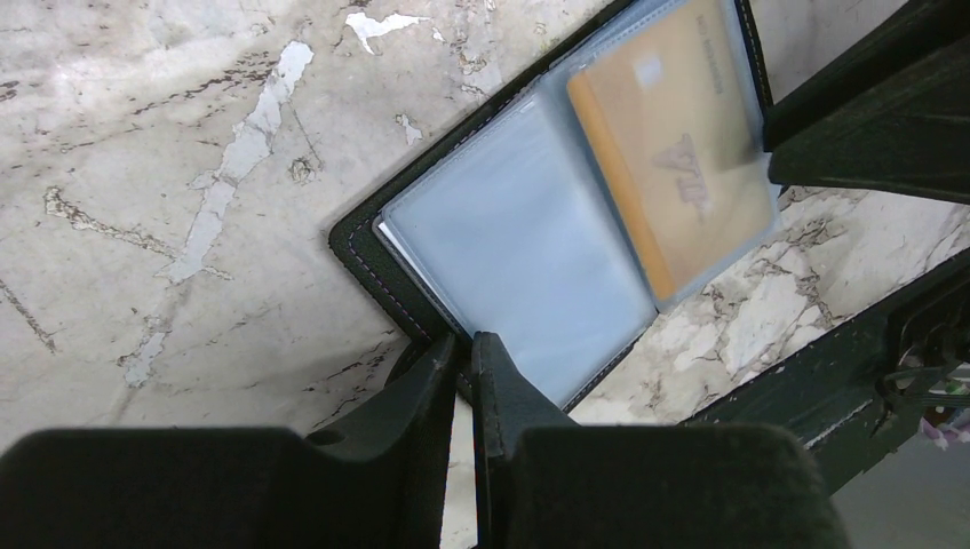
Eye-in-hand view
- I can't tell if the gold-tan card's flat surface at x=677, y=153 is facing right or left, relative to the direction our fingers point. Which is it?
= right
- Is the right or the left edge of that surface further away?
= the right edge
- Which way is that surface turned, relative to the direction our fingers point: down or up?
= up
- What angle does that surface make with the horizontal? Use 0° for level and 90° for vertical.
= 3°
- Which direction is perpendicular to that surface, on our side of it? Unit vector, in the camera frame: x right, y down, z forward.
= x=0.40, y=0.23, z=-0.89
